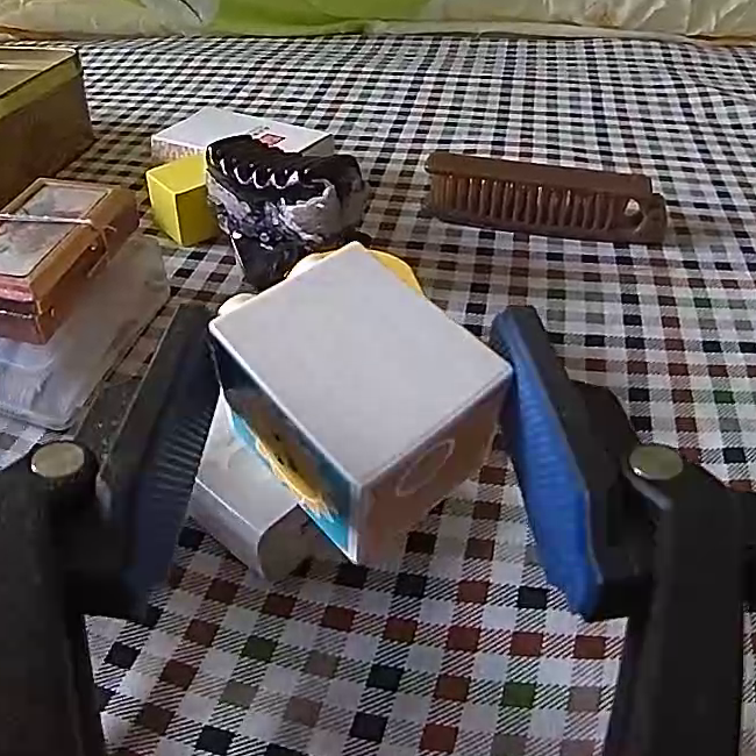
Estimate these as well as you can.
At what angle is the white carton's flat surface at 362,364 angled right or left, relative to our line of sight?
right by 2 degrees

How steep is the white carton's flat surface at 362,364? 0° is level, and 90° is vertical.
14 degrees

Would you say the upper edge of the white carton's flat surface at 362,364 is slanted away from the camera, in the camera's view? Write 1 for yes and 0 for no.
1

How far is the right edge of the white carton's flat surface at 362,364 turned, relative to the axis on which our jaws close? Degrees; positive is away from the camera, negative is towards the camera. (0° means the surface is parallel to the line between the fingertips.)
1

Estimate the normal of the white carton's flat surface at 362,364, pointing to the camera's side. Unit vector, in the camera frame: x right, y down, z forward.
x=0.04, y=-0.55, z=-0.83

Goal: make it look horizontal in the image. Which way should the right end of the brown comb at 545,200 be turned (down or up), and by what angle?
turn it up by 7 degrees

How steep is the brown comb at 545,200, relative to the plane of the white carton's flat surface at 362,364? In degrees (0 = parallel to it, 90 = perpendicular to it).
6 degrees

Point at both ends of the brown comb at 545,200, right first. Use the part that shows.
667,215 and 423,185

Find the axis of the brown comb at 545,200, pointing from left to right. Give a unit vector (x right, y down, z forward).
x=0.96, y=0.20, z=-0.22

